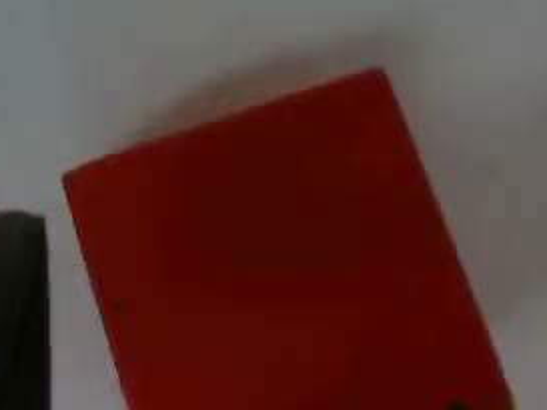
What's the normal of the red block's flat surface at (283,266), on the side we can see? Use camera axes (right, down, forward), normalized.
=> x=0.07, y=-0.05, z=-1.00
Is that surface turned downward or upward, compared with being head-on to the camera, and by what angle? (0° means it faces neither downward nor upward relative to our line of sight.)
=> 0 deg
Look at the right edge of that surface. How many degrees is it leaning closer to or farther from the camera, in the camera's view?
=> 5 deg farther
